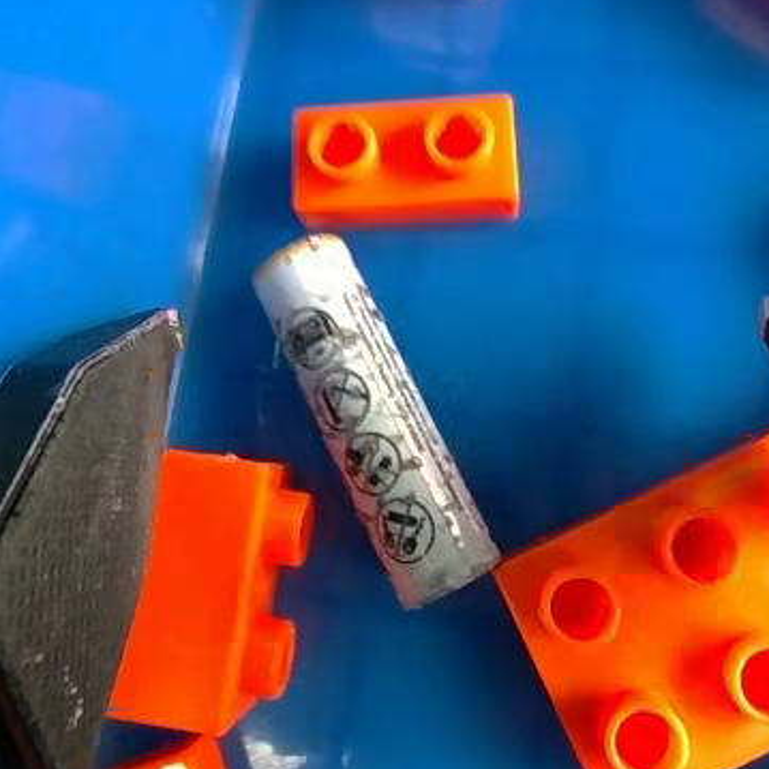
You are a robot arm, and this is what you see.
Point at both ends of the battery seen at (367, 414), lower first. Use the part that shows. (452, 592) and (287, 245)
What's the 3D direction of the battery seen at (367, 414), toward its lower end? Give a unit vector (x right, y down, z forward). (0.44, 0.89, -0.14)
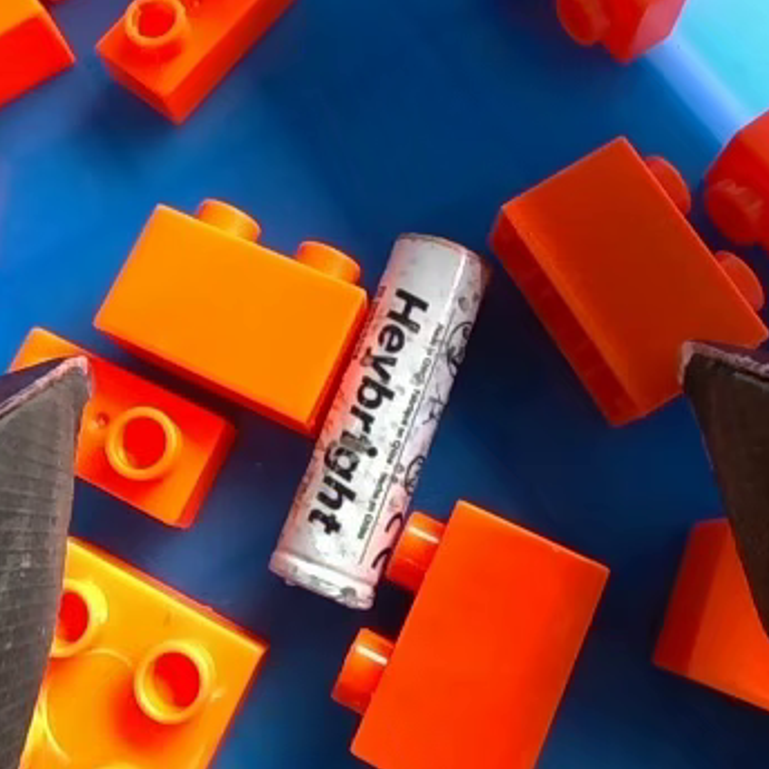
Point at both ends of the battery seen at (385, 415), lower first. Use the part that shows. (317, 595) and (450, 241)
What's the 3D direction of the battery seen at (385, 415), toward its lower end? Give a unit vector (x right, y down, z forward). (-0.35, 0.92, -0.18)
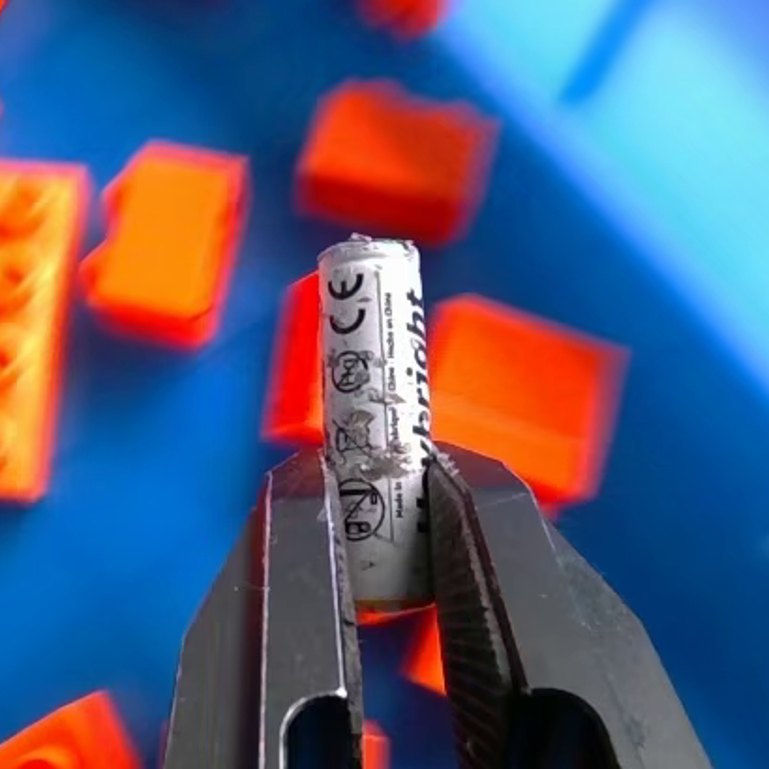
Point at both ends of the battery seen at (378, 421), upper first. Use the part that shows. (372, 234) and (383, 609)
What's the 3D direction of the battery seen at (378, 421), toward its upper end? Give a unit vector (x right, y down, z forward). (-0.03, -0.94, 0.34)
